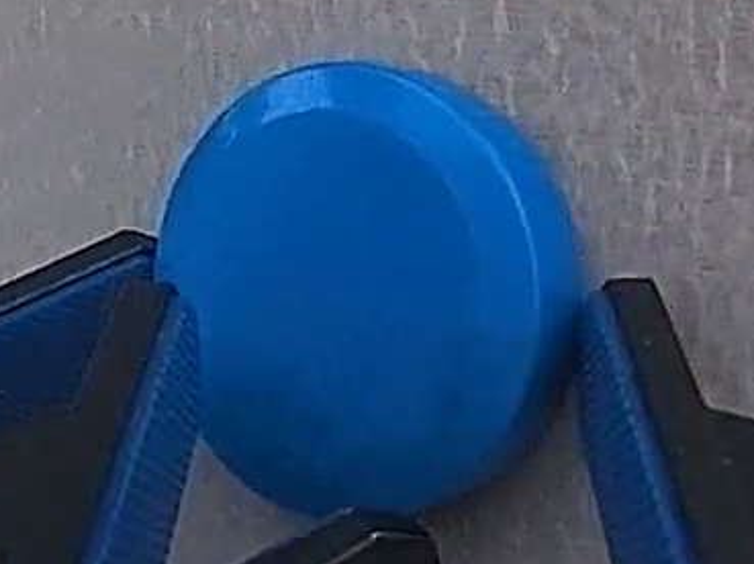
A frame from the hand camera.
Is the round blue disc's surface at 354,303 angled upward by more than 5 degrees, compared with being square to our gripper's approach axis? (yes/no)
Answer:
yes
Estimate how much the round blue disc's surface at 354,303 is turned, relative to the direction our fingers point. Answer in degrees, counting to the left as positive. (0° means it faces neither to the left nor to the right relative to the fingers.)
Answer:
29
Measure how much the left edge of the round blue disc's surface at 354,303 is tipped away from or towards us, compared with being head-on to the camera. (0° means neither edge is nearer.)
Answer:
28 degrees away
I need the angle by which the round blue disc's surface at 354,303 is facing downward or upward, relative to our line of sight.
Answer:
7 degrees down
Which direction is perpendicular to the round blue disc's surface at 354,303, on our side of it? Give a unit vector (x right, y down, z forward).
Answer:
(-0.46, 0.10, -0.88)
